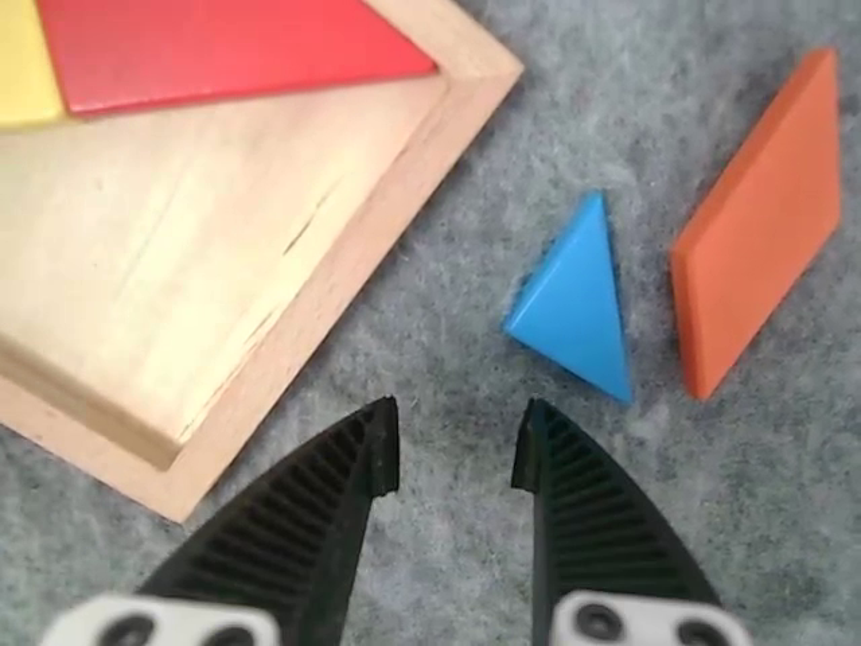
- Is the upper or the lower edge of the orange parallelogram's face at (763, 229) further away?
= Lower
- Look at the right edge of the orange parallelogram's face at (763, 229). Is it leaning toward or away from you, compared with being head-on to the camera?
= Away
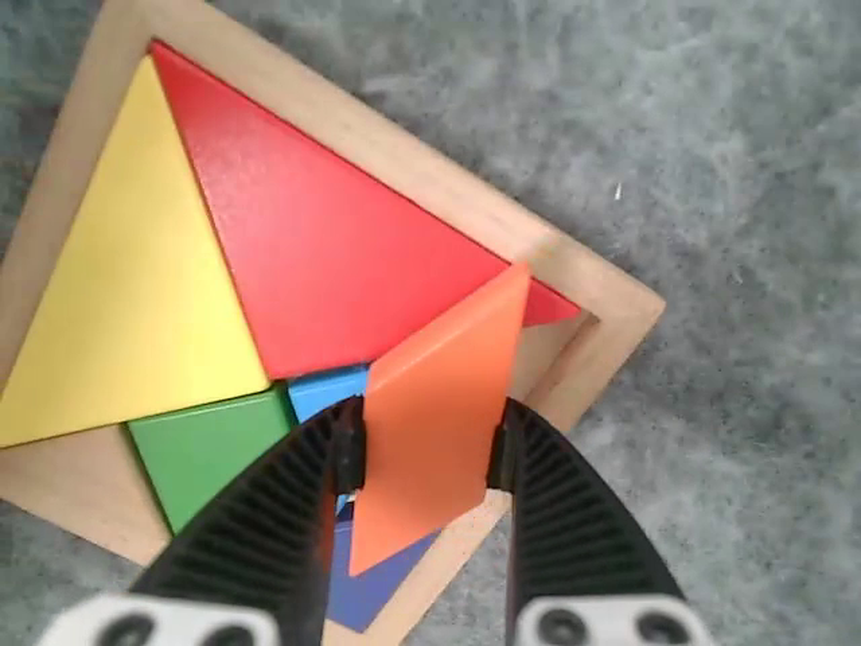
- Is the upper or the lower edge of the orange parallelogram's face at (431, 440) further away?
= Lower
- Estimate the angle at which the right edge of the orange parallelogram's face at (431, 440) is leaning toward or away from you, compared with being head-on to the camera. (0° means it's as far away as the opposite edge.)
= 1° away
